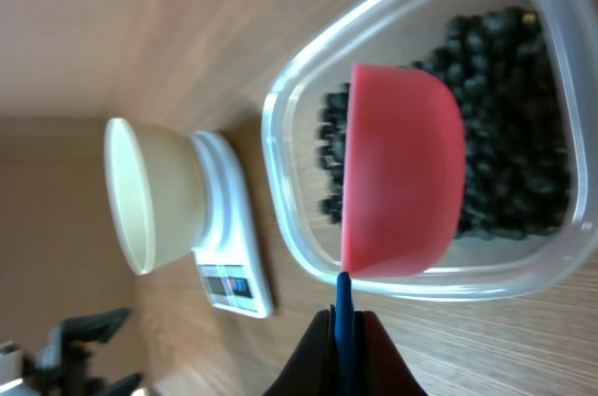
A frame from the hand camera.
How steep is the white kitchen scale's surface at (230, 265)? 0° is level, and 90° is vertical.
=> 5°
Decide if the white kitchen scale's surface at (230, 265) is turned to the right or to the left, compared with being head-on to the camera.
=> left
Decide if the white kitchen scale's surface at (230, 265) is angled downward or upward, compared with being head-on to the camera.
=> down
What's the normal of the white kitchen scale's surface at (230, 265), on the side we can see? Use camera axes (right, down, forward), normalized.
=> [-0.79, 0.24, -0.56]
